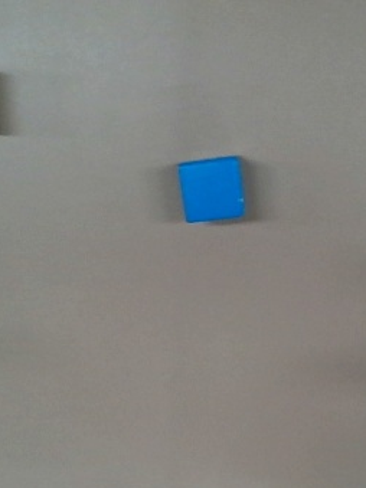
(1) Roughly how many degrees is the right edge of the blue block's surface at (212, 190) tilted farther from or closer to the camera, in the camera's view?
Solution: Closer to the camera by 7 degrees
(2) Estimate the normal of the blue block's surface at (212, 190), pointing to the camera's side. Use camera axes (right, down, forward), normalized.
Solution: [-0.17, 0.21, -0.96]
